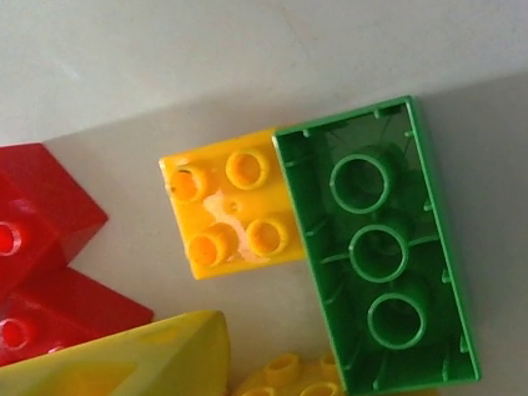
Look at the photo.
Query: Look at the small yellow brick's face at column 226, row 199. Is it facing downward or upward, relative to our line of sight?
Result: down
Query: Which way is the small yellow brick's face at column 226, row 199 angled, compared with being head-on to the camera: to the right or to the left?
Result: left
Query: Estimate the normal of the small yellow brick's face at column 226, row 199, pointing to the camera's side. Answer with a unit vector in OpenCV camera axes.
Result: [-0.39, 0.21, -0.90]
